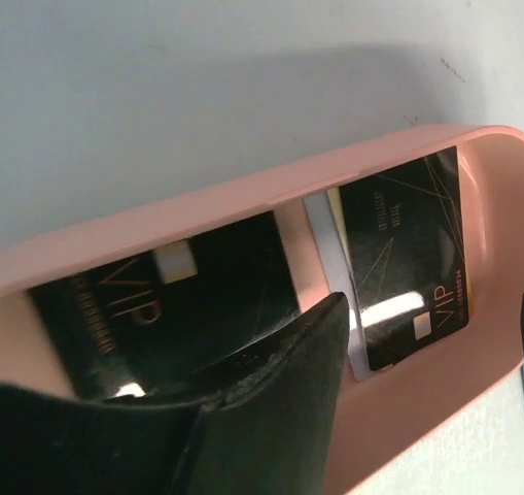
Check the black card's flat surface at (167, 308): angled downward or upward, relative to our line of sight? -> down
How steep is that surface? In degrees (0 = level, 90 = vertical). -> 1°
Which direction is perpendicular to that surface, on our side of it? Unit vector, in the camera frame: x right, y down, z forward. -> (0.30, 0.26, -0.92)
